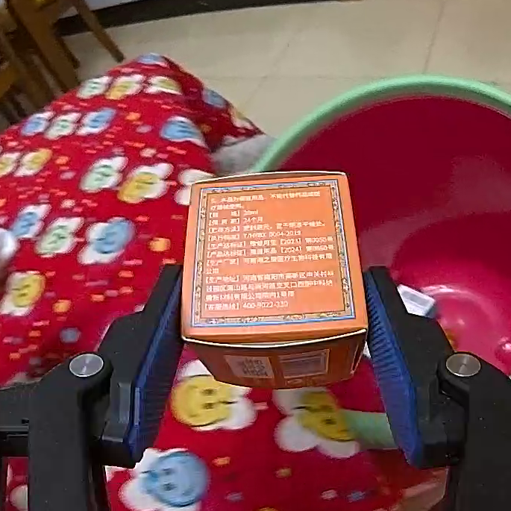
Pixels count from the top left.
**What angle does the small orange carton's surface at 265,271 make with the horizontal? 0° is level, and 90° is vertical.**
16°

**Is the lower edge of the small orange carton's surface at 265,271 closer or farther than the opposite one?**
Closer

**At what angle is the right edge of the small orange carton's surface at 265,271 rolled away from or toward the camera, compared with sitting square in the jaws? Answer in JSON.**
{"direction": "toward", "degrees": 4}

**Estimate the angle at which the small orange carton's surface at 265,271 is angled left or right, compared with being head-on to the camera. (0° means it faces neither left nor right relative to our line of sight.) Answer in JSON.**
{"direction": "left", "degrees": 6}

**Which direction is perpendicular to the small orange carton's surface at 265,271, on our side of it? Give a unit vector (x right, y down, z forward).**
[-0.12, -0.46, -0.88]

